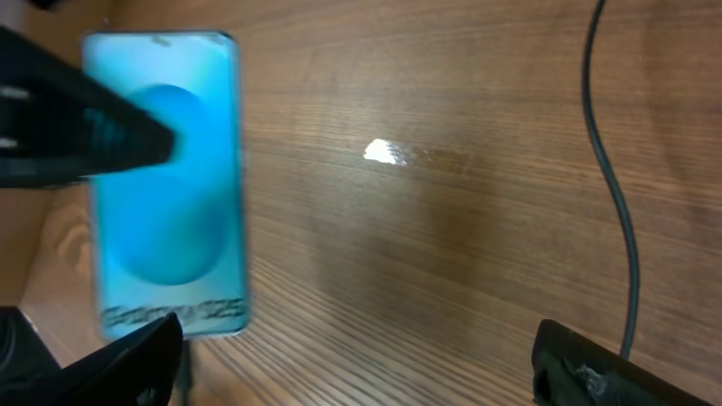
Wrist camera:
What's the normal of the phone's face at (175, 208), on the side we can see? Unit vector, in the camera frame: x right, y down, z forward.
(0.11, 0.07, -0.99)
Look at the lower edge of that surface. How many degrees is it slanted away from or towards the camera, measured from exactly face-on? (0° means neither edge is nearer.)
Away from the camera by 5°
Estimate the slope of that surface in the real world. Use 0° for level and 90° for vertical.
42°
